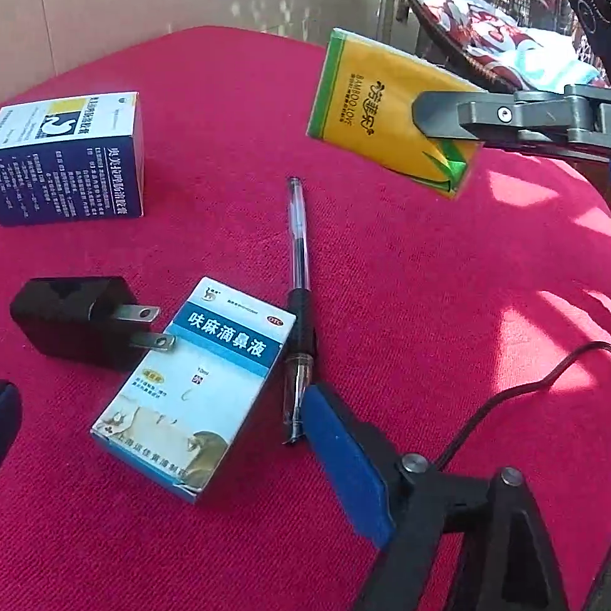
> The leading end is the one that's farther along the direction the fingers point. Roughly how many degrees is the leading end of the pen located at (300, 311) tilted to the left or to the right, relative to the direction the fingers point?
right by 16 degrees
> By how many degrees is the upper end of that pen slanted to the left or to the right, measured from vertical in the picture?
right by 1 degree
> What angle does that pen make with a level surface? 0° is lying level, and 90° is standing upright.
2 degrees
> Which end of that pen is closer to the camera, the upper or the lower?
lower
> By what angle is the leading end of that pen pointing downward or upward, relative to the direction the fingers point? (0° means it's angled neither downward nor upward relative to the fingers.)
up by 33 degrees
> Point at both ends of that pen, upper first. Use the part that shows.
(295, 177) and (292, 444)
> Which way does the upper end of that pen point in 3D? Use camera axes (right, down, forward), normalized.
(-0.01, -0.78, 0.63)
